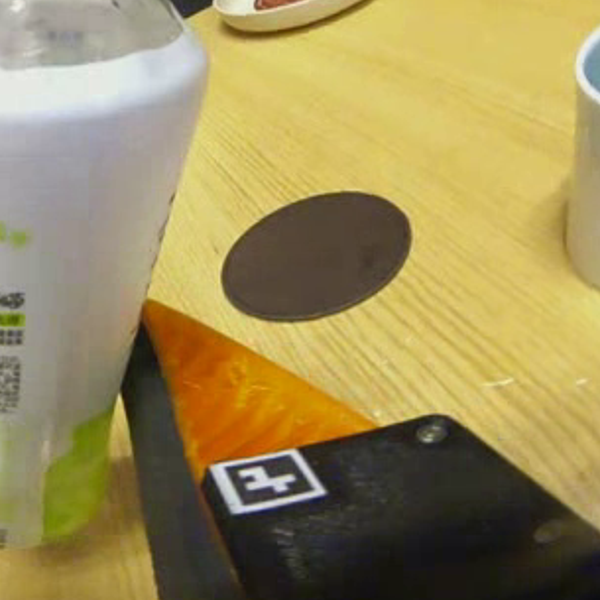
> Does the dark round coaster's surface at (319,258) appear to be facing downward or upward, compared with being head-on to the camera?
Upward.
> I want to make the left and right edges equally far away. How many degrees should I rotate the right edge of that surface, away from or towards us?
Turn it 15 deg away from us.
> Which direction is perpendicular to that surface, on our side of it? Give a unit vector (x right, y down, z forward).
(-0.21, -0.59, -0.78)
